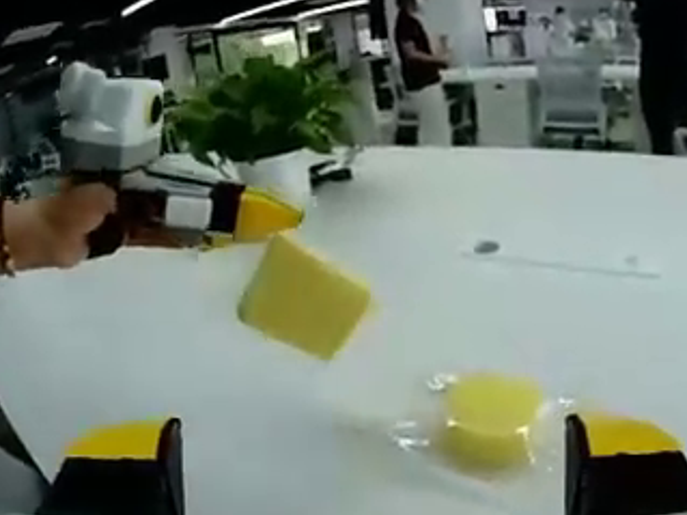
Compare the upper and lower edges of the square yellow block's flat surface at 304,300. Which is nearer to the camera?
the upper edge

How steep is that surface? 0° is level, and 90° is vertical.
75°

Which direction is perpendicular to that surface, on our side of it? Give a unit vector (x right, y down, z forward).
[0.09, 0.17, -0.98]

